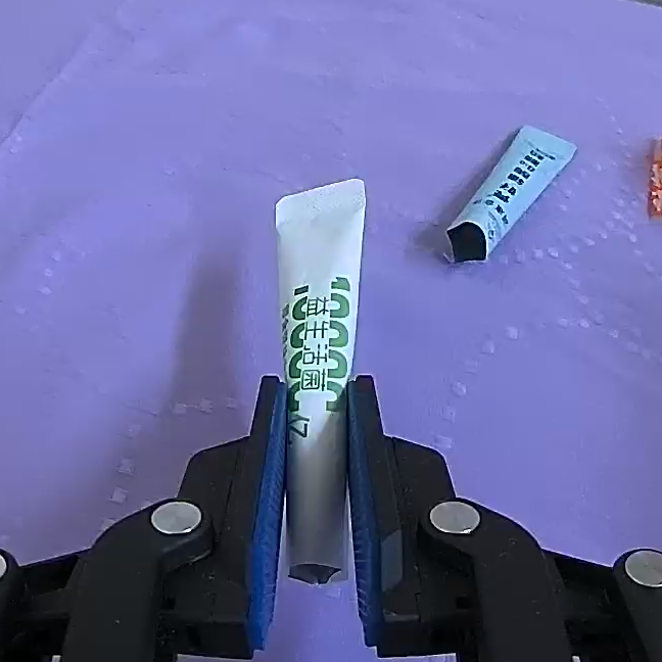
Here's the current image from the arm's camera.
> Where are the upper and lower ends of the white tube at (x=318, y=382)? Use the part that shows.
(x=322, y=179) and (x=314, y=582)
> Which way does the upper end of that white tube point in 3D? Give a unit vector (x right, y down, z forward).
[0.01, -0.86, 0.52]
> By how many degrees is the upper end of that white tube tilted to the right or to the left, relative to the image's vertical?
1 deg right
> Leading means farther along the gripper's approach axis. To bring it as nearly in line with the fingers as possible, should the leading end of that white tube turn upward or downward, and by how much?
Turn it 36 deg down
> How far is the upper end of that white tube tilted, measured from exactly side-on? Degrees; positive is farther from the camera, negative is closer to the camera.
30
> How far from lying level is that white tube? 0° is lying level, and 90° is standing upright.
4 deg
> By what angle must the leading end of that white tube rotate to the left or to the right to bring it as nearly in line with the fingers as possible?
Turn it 1 deg left
